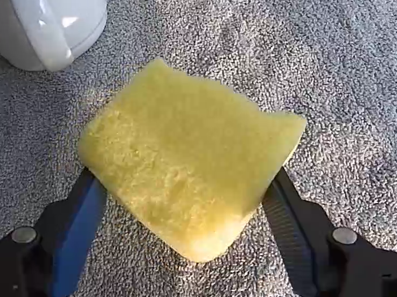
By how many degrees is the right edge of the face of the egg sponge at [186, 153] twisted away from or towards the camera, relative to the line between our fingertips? 7° towards
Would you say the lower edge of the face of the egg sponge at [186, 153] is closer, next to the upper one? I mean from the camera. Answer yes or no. Yes
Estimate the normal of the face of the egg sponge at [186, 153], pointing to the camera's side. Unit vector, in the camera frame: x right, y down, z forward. [-0.07, -0.35, -0.93]
